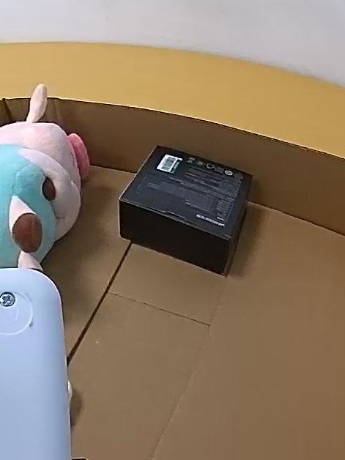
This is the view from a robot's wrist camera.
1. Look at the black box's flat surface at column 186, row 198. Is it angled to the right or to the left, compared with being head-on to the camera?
right
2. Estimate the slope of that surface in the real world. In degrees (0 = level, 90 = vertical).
2°
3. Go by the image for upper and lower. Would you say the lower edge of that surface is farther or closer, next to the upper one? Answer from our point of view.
closer
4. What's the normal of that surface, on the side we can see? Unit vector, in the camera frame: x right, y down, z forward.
(0.09, -0.73, -0.67)
